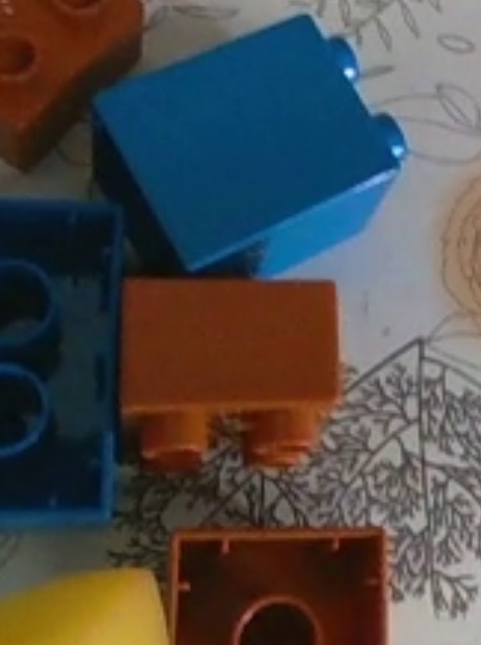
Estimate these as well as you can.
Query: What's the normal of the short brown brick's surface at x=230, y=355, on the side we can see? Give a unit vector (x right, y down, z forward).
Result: (0.09, -0.26, -0.96)
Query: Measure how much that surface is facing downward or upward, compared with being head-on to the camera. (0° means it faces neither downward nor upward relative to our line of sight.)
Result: 13° up
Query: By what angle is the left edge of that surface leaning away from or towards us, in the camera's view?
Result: 5° towards
